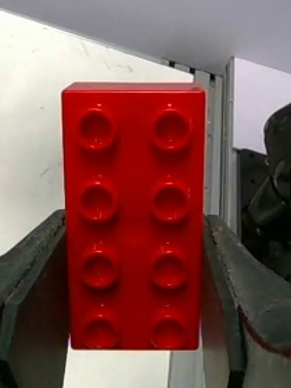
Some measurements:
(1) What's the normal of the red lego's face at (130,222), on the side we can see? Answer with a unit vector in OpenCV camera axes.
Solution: [0.00, 0.27, -0.96]
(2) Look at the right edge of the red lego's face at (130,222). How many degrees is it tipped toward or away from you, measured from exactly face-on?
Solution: Toward by 2°
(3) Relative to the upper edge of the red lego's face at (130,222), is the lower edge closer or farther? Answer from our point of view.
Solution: Farther
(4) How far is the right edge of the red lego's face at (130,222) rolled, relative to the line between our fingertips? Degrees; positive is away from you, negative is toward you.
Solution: 2
